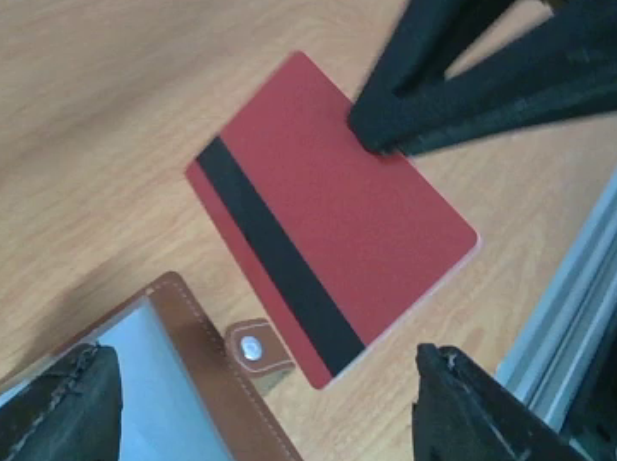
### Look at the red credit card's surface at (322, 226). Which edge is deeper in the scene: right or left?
left

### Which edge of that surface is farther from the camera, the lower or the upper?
upper

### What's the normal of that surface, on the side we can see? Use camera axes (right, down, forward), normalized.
(-0.54, -0.25, -0.81)

